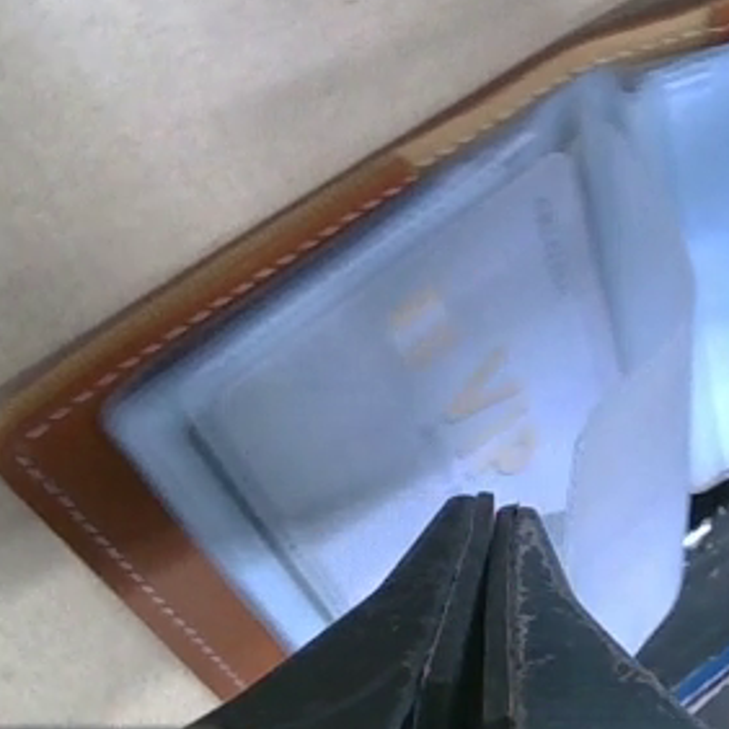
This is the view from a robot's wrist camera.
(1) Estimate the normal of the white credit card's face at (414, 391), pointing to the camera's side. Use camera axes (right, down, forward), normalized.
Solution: x=0.49, y=0.50, z=-0.71
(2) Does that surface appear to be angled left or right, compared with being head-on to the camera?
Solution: right
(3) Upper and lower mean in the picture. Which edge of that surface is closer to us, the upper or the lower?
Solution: the upper edge
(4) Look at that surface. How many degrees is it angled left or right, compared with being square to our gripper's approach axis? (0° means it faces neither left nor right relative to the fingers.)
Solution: right by 37 degrees
